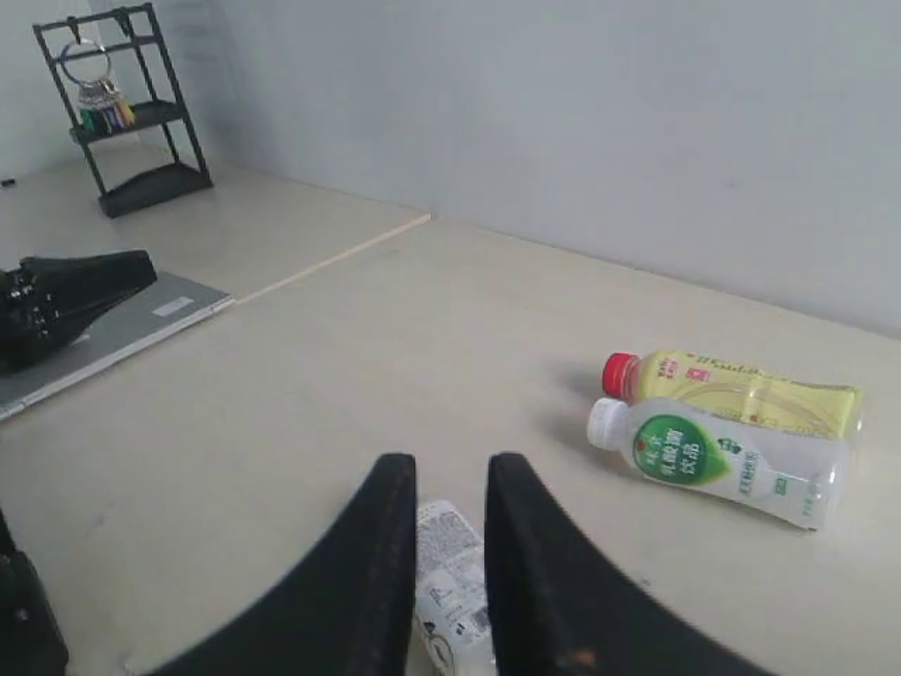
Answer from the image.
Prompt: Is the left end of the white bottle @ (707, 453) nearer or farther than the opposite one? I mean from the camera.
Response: Farther.

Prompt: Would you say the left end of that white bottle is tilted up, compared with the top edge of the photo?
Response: Yes.

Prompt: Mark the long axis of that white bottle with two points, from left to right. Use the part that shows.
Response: (590, 416) and (840, 495)

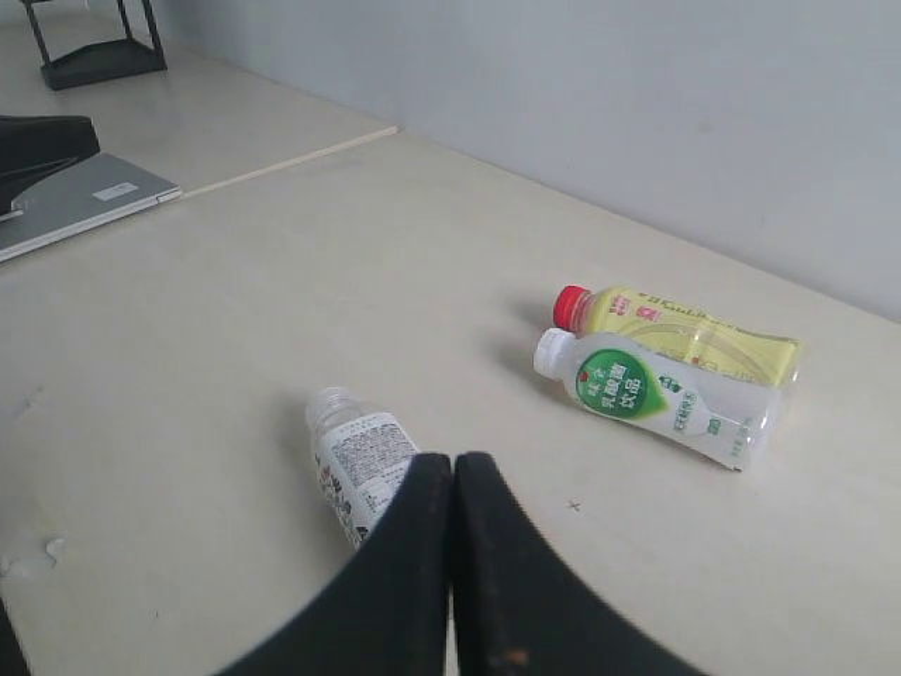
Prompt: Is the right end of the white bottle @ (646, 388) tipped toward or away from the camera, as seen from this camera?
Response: Toward the camera.

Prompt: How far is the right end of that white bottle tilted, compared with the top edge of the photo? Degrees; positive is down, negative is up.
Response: 22

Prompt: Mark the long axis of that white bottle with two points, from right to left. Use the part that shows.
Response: (768, 437) and (538, 345)

